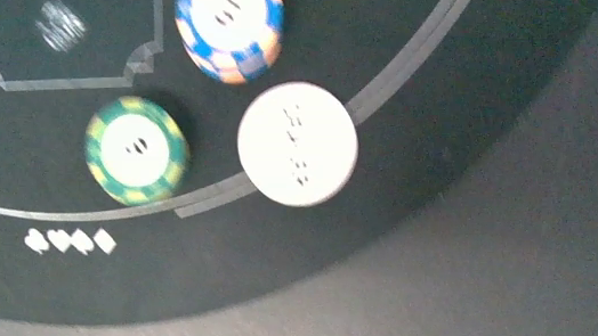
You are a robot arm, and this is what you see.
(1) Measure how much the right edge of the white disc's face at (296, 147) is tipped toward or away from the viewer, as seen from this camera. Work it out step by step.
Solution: Normal (right, down, forward): x=-0.03, y=-0.09, z=-1.00
Result: 2 degrees toward.
